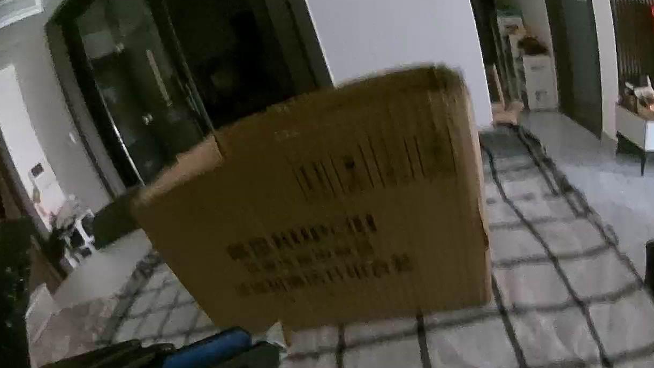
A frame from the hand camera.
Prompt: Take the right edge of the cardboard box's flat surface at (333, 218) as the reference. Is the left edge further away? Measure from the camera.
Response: yep

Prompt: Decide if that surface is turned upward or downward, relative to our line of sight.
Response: downward

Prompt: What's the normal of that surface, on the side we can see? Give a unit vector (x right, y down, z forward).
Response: [-0.19, 0.46, -0.86]

